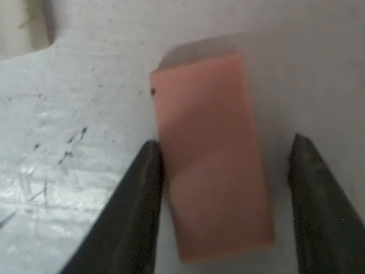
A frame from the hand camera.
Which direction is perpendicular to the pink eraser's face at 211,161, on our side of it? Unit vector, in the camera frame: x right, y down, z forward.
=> x=-0.13, y=0.34, z=-0.93
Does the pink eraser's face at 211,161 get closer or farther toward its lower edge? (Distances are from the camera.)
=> farther
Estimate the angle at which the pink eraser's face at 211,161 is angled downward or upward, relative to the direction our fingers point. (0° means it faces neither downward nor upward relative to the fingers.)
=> upward by 32°
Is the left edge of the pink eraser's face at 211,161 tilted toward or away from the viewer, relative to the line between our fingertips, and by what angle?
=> away from the viewer by 1°
